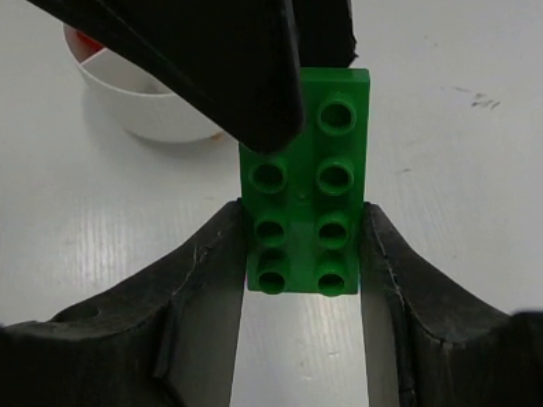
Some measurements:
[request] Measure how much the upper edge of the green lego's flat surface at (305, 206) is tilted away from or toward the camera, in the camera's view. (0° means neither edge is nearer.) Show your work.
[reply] Normal (right, down, forward): [-0.07, 0.55, -0.83]
Result: Toward the camera by 33°.
